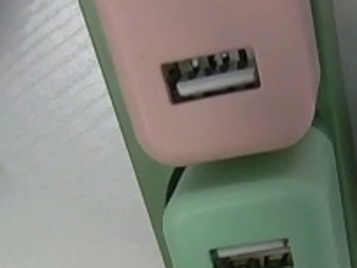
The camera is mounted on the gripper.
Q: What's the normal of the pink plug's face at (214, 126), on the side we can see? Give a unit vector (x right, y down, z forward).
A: [-0.18, 0.26, -0.95]
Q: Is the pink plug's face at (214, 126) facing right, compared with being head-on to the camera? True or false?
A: False.
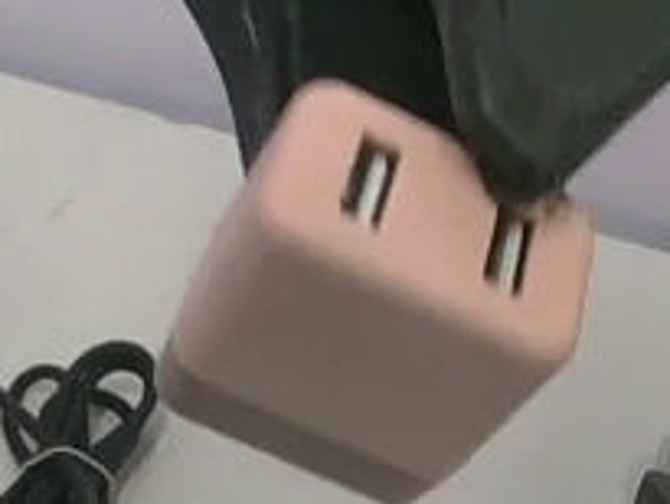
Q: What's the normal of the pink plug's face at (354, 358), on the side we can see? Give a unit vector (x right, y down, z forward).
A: [-0.18, 0.67, -0.72]
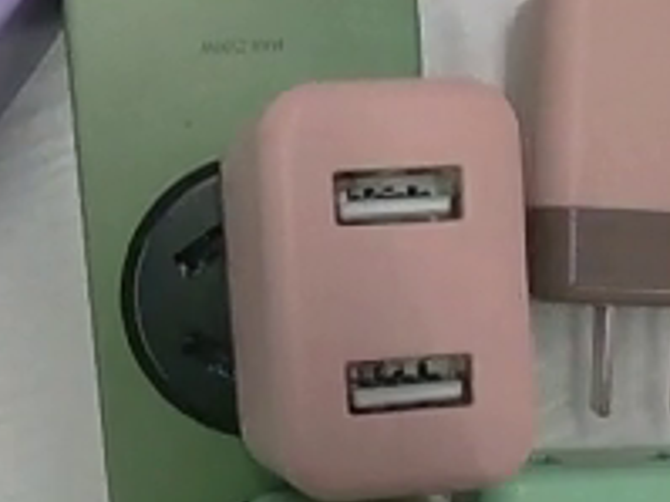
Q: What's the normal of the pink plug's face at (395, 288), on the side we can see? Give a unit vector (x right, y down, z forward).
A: [0.11, -0.04, -0.99]
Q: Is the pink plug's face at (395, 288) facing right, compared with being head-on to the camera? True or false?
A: True.
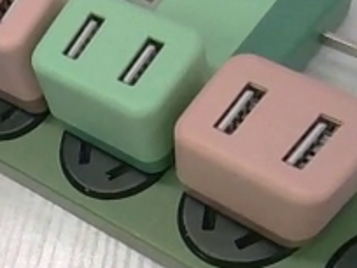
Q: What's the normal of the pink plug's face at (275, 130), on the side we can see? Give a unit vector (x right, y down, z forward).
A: [-0.07, -0.34, -0.94]
